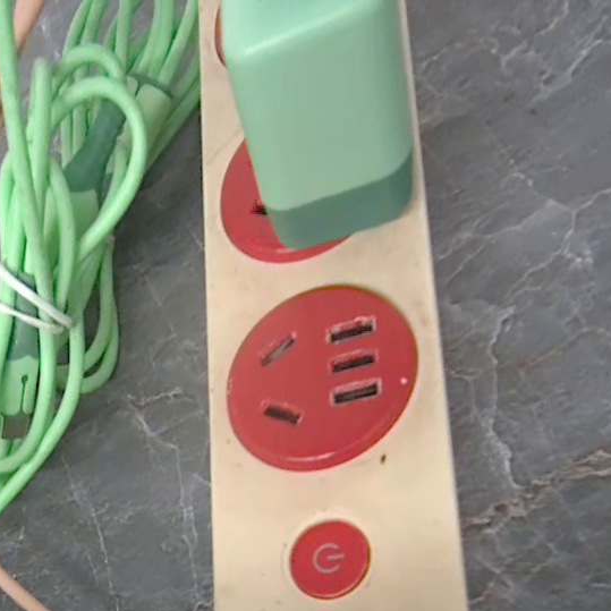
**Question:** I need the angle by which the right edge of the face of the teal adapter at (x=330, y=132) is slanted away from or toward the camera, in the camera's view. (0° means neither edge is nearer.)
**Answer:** 8 degrees away

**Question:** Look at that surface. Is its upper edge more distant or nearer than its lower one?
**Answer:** nearer

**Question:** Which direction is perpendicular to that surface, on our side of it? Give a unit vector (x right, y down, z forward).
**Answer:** x=0.08, y=0.78, z=-0.62

